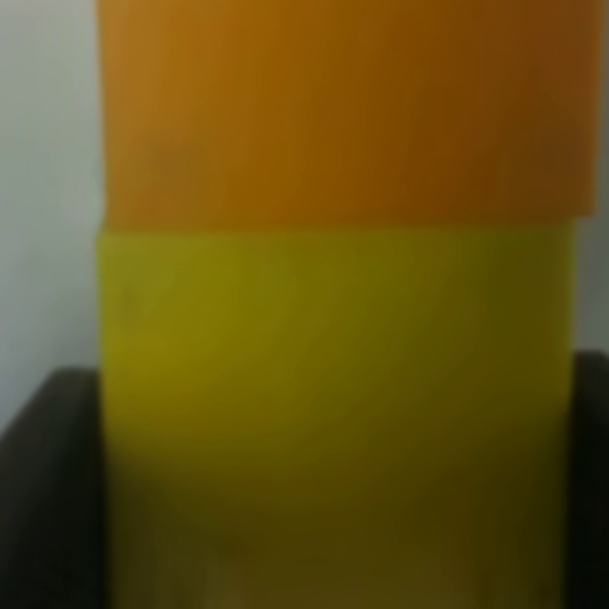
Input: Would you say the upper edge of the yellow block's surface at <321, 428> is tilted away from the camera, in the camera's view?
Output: no
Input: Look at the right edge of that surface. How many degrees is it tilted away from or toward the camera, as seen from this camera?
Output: 6° away from the camera
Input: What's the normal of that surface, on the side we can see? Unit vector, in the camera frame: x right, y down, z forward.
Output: [0.08, 0.31, -0.95]
